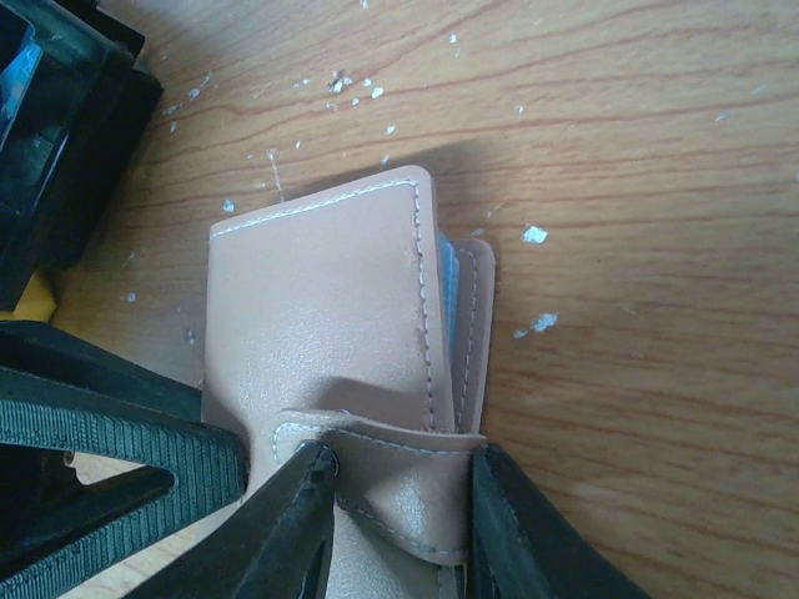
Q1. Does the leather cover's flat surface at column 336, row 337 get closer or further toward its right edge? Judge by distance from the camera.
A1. Closer.

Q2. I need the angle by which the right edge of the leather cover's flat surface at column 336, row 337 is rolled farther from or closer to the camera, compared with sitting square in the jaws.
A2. 33 deg closer to the camera.

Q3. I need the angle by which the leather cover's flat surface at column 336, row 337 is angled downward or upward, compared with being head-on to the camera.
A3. 4 deg upward.

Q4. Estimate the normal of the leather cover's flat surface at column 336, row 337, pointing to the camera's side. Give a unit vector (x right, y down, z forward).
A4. [-0.56, -0.11, -0.82]

